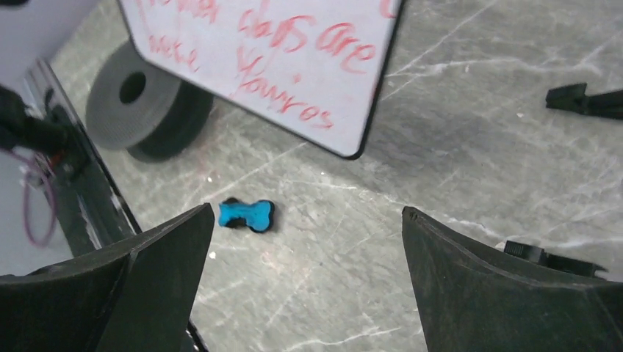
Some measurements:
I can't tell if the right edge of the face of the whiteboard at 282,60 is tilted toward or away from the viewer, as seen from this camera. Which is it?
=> Toward the viewer
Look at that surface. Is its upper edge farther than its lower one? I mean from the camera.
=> No
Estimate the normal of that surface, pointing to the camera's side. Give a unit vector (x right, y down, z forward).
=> [-0.54, 0.59, -0.60]
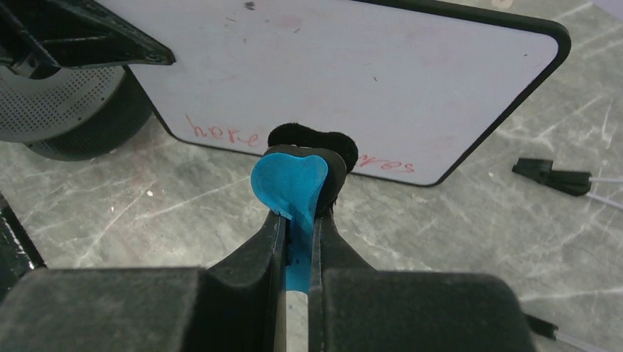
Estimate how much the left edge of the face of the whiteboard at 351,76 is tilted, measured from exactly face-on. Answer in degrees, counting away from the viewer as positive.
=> 11
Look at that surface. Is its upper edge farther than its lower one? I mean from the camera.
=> No
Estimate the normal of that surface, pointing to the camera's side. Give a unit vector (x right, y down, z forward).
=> [-0.20, 0.88, -0.43]
